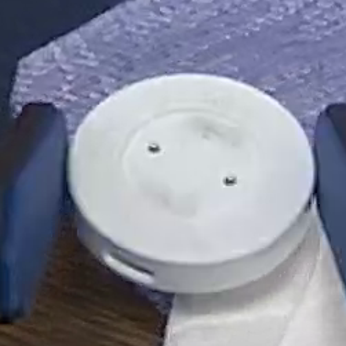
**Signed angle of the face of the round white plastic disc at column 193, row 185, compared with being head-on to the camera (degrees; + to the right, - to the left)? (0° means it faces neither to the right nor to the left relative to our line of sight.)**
3

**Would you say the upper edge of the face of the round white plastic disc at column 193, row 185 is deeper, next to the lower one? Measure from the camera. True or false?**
true

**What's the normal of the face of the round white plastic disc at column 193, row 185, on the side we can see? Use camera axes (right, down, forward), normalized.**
[0.03, -0.52, -0.85]

